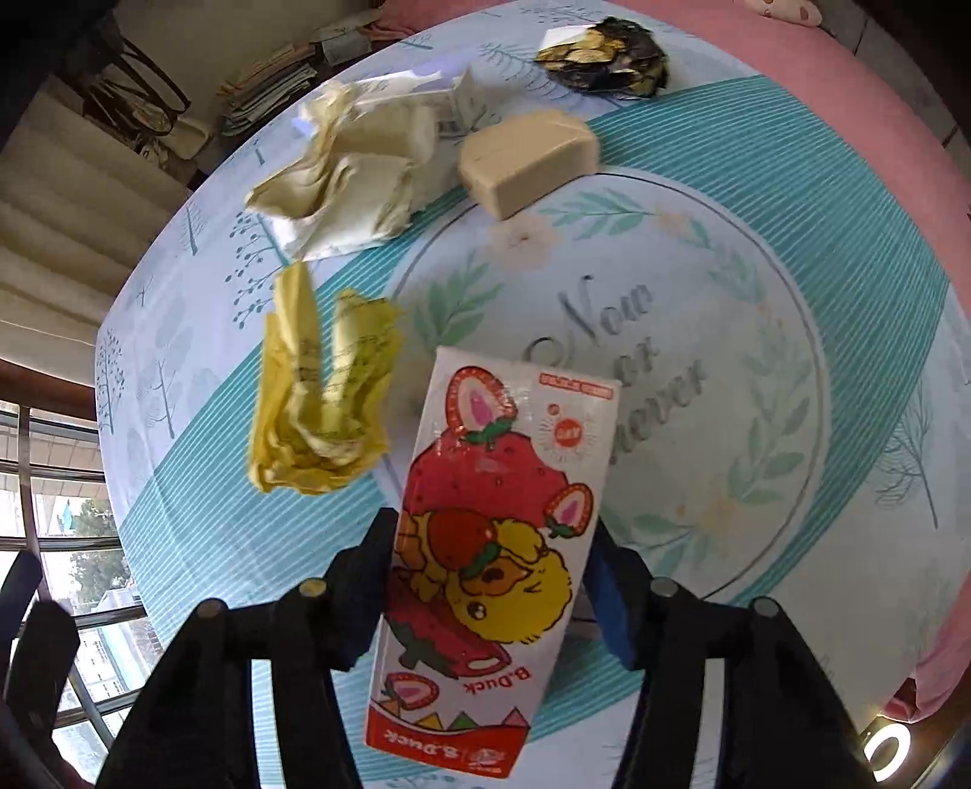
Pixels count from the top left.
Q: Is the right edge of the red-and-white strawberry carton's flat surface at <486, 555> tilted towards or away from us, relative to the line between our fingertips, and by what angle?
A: Towards by 2 deg.
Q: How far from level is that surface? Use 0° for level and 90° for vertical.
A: 9 deg.
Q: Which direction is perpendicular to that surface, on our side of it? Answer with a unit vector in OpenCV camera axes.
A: (-0.04, -0.19, -0.98)
